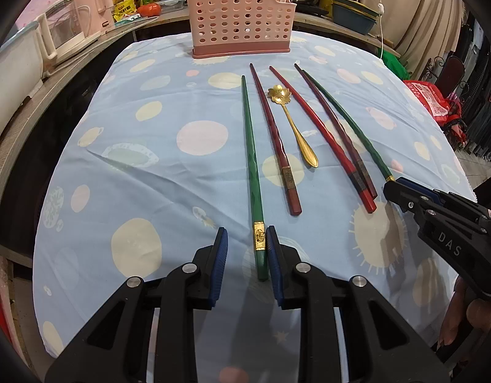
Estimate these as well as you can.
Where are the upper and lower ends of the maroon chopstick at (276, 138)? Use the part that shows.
(250, 63) and (297, 215)
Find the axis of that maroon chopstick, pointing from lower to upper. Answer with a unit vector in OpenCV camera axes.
[-0.12, -0.88, 0.46]
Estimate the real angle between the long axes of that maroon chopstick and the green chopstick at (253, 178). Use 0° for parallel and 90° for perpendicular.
4 deg
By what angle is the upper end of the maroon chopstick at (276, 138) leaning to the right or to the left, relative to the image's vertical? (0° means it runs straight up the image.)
17 deg to the left
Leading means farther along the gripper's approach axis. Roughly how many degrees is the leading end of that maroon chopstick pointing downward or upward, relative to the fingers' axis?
45 deg upward
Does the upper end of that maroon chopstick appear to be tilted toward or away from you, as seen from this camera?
Away from me
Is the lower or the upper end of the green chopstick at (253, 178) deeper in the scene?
The upper end
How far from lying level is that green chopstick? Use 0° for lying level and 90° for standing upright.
1 deg
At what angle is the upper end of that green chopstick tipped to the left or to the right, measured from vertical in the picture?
6 deg to the left
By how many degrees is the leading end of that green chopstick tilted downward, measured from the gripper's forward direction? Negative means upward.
-45
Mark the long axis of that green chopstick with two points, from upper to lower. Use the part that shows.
(242, 75) and (263, 280)
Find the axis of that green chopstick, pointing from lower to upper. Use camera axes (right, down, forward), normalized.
[-0.06, -0.88, 0.46]
